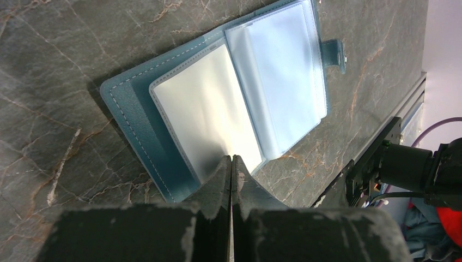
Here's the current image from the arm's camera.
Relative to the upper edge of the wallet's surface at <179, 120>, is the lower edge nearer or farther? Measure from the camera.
Farther.

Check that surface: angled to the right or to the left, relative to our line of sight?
Right.

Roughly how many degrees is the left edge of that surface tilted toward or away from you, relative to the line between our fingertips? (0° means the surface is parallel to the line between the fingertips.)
Toward by 36 degrees.

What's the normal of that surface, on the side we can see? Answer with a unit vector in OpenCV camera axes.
x=0.57, y=0.23, z=-0.79

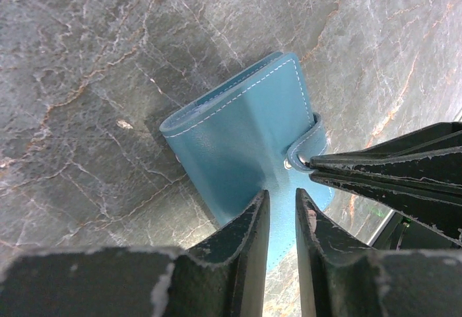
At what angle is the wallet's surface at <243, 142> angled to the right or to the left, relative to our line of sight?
Right by 34 degrees.

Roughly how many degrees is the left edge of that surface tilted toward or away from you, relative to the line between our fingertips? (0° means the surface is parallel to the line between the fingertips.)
Toward by 41 degrees.

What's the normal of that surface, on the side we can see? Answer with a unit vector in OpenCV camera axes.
x=0.51, y=0.27, z=-0.82

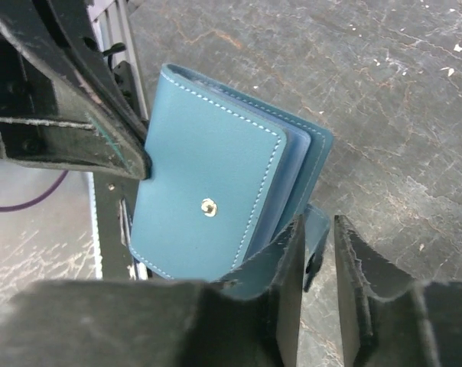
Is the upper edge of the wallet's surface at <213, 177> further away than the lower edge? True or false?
False.

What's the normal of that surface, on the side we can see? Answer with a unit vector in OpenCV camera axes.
x=-0.57, y=0.24, z=-0.78

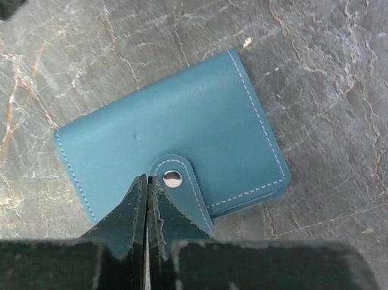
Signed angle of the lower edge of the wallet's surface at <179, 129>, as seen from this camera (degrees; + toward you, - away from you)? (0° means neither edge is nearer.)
-3

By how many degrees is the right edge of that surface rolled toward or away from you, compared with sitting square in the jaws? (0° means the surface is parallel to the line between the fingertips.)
Toward by 10 degrees.

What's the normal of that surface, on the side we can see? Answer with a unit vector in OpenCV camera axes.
x=-0.04, y=0.10, z=-0.99

